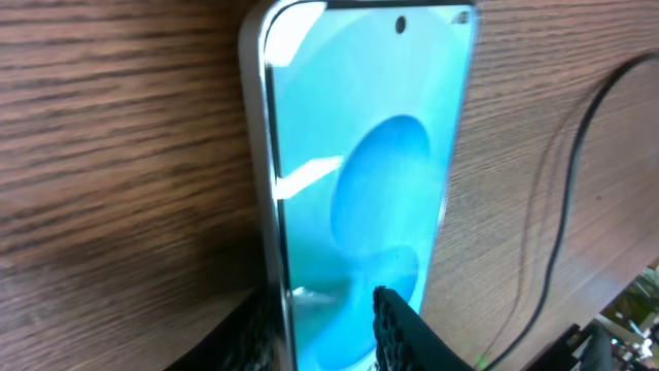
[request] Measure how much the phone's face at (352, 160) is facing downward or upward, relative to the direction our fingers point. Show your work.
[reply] Normal (right, down, forward): (0.57, 0.37, -0.73)
Fingers: (0.01, -0.44, 0.90)
Result: down by 1°
